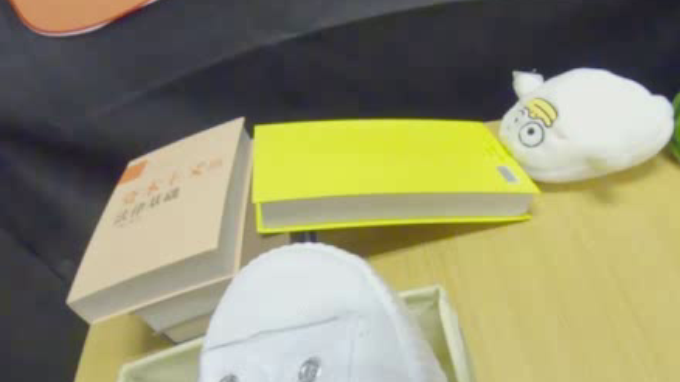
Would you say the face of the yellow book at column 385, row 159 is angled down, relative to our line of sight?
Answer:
No.
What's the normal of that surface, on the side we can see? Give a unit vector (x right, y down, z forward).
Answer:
x=0.05, y=-0.80, z=-0.59
